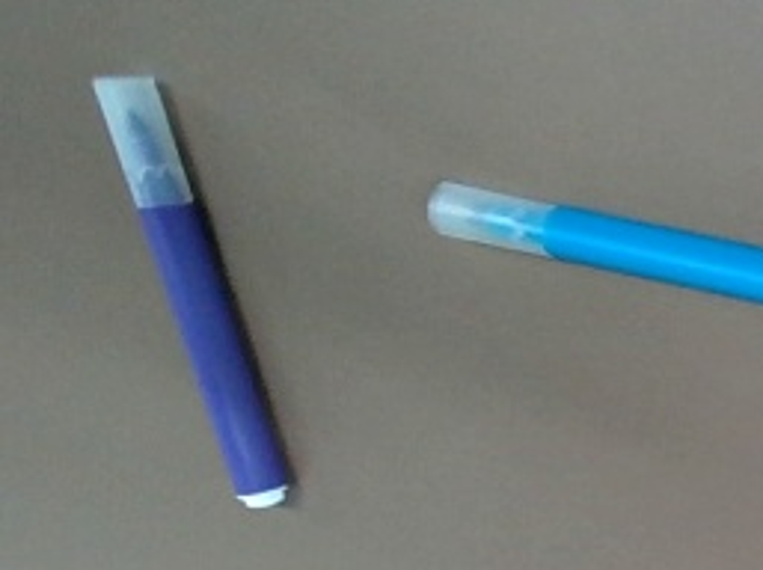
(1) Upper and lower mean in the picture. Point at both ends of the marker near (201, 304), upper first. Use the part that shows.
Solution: (122, 77) and (270, 505)
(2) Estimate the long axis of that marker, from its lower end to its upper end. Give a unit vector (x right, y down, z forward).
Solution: [-0.20, -0.98, -0.09]
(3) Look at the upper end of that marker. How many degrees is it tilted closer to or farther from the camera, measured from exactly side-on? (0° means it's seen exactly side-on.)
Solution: closer by 5°
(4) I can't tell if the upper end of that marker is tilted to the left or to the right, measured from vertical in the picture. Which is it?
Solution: left
